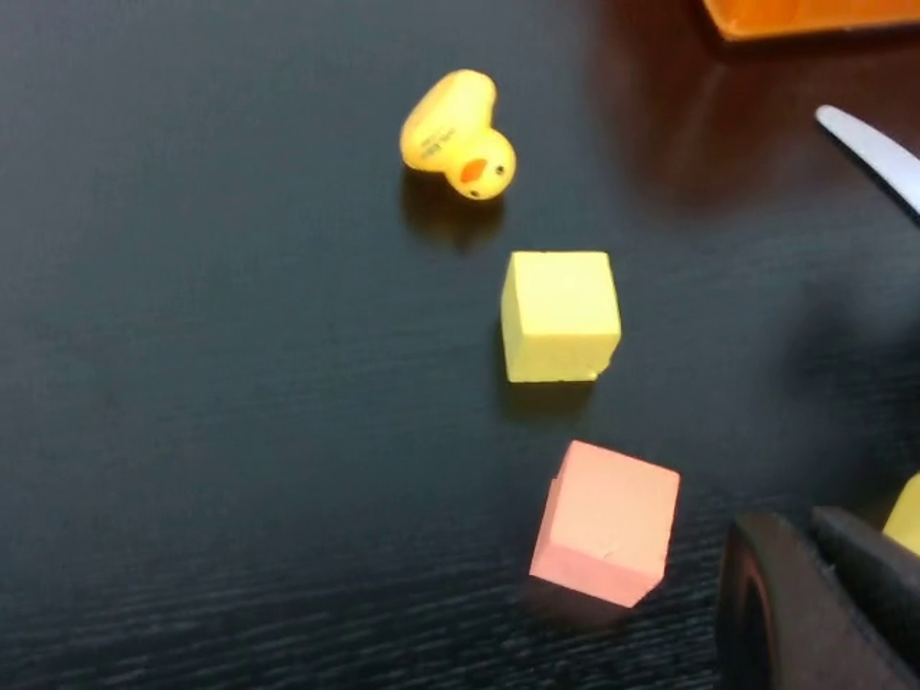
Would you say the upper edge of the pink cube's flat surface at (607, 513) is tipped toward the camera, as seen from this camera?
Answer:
no
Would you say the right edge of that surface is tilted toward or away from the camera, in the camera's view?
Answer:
away from the camera
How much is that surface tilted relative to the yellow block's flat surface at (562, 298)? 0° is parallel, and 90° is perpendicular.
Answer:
1 deg
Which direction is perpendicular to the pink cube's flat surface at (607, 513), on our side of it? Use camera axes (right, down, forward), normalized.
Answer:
(0.09, -0.52, -0.85)
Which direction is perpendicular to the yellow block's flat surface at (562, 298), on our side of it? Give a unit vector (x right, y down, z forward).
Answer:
(0.08, -0.52, -0.85)
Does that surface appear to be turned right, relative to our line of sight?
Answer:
yes
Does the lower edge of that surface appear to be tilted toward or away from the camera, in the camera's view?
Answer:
toward the camera
